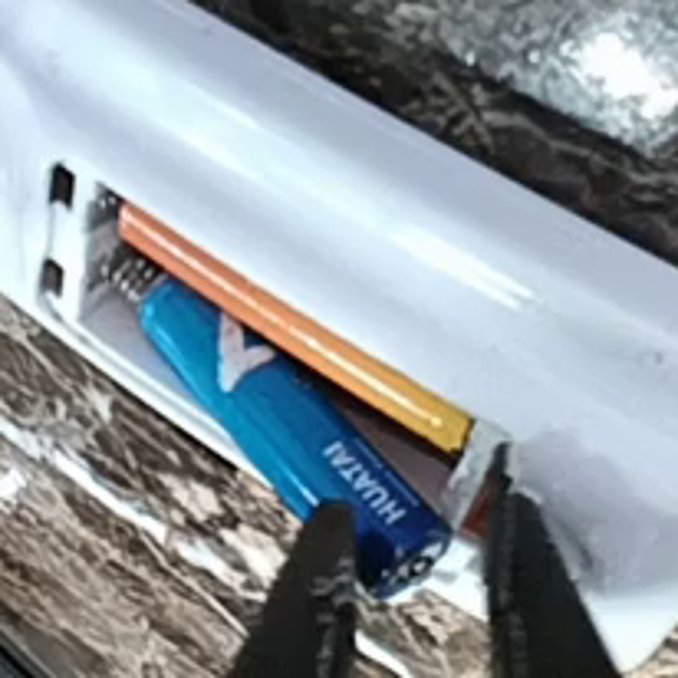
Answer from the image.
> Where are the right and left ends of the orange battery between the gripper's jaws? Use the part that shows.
column 467, row 439 and column 116, row 215
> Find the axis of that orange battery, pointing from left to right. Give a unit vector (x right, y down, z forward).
[0.82, 0.51, -0.26]
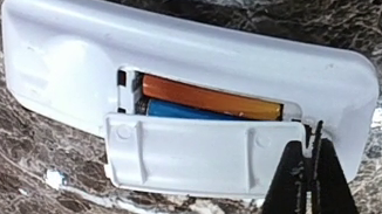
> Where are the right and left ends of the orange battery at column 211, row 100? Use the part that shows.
column 281, row 114 and column 141, row 83
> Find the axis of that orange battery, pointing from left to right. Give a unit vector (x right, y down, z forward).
[0.95, 0.21, -0.25]
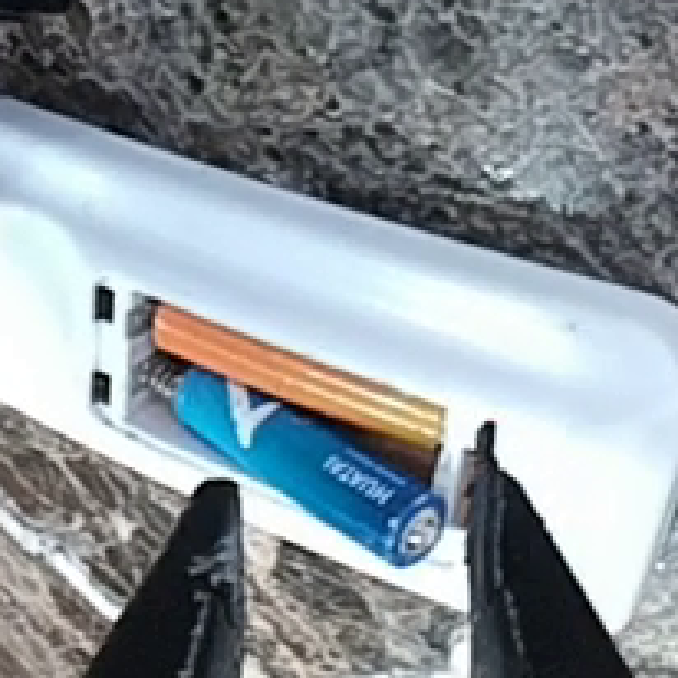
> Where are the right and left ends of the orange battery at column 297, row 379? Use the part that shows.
column 445, row 431 and column 151, row 323
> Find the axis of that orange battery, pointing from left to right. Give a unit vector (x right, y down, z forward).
[0.87, 0.29, -0.41]
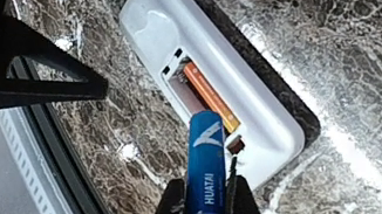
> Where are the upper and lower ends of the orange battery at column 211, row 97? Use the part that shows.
column 185, row 65 and column 237, row 128
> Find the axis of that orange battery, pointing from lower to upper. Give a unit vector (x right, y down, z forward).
[-0.57, -0.74, 0.36]
